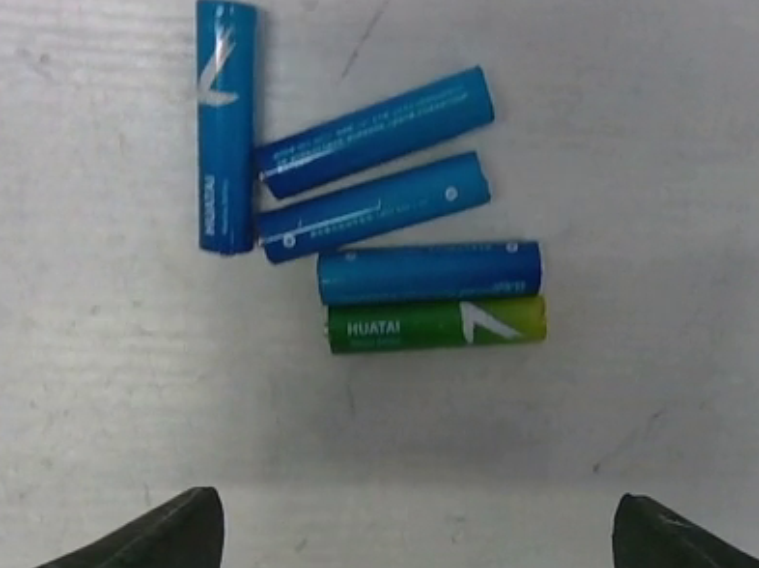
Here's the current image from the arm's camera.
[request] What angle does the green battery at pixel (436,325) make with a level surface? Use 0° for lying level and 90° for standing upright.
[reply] 0°
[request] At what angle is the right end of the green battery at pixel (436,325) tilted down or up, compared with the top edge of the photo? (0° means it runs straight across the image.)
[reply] up by 3°
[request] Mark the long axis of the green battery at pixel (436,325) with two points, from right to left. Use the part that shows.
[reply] (546,319) and (327,332)
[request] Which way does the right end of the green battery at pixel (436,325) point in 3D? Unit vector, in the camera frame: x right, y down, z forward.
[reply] x=1.00, y=-0.06, z=-0.03
